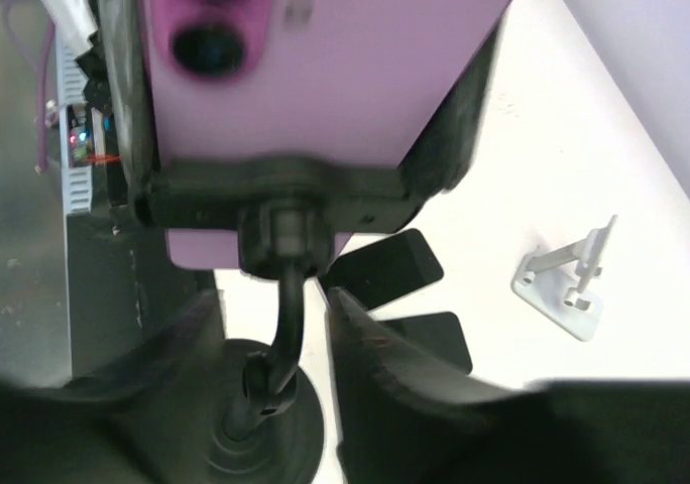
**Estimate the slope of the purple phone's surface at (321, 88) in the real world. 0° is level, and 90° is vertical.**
85 deg

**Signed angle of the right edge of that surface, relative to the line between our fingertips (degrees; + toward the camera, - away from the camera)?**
-4

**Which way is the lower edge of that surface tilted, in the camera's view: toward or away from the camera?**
away

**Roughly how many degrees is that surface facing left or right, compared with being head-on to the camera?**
right by 9 deg

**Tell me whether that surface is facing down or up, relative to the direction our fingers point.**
down

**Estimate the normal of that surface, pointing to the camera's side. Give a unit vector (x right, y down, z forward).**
(0.13, 0.87, -0.47)

